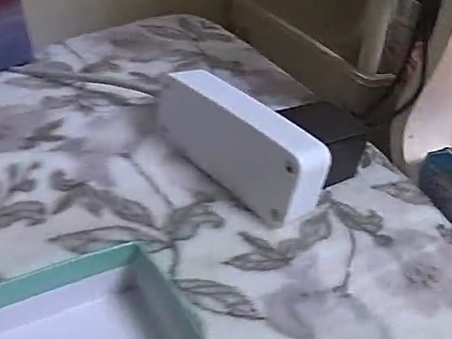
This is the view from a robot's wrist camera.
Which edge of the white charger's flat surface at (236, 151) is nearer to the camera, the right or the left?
The right edge.
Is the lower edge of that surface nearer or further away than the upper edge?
Further away.
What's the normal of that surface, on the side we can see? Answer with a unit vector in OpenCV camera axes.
[-0.71, 0.24, -0.67]
